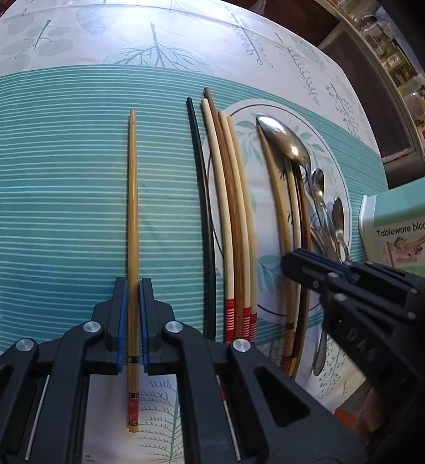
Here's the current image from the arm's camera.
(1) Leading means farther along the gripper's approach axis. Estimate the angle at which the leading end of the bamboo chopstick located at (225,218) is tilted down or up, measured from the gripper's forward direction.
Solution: 67 degrees up
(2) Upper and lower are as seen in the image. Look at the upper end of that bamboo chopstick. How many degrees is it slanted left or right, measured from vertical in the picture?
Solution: 6 degrees left
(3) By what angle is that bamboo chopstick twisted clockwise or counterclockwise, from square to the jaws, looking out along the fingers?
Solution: 4 degrees counterclockwise
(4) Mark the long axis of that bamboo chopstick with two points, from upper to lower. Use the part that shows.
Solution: (203,98) and (228,340)
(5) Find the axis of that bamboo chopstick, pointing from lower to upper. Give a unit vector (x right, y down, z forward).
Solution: (-0.09, -0.99, 0.06)
